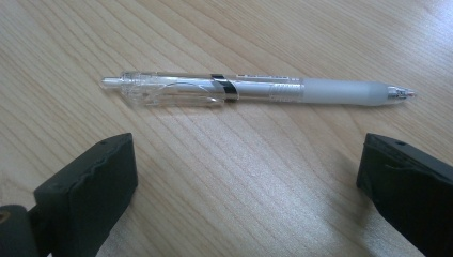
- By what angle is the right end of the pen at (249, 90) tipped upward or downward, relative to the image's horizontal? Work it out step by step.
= Ends: right (415, 91); left (102, 90)
Result: 0 degrees
